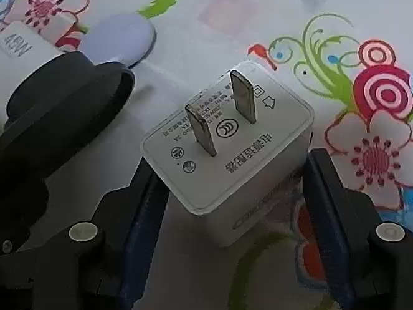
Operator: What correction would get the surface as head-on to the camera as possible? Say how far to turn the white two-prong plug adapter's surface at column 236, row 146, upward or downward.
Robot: Turn it 24 deg downward.
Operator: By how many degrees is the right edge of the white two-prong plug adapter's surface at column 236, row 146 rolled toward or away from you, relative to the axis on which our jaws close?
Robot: 3 deg toward me.
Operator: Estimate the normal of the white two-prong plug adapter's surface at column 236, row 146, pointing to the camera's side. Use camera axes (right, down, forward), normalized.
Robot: [-0.12, -0.39, -0.91]
